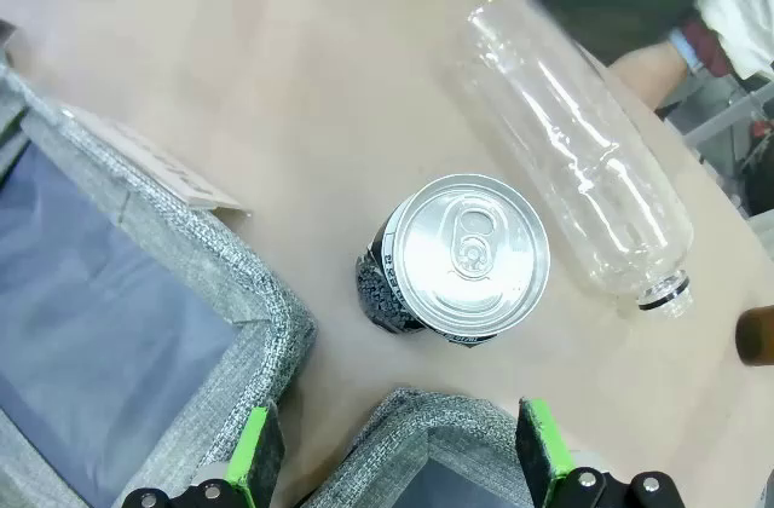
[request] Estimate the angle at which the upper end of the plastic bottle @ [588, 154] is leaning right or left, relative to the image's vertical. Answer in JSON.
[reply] {"direction": "left", "degrees": 29}
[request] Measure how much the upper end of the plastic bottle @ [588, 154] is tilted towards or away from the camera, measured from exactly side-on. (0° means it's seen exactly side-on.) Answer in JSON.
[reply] {"direction": "away", "degrees": 1}
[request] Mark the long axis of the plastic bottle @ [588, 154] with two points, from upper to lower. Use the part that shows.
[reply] [487, 2] and [666, 320]
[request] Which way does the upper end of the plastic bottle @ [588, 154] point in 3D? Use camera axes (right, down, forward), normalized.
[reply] x=-0.49, y=-0.87, z=0.04
